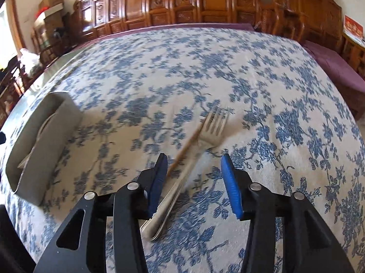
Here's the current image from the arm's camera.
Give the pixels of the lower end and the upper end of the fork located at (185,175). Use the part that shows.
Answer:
(144,238) and (223,108)
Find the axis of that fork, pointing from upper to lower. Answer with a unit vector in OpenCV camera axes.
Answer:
(-0.51, 0.73, -0.45)
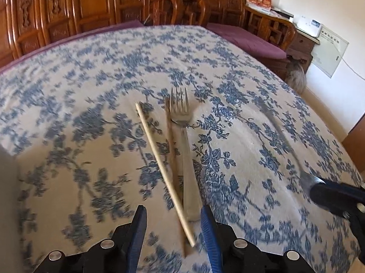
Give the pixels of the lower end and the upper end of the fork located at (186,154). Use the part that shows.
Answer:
(194,221) and (176,87)
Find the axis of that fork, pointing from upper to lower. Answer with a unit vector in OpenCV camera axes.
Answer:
(0.10, 0.74, -0.66)
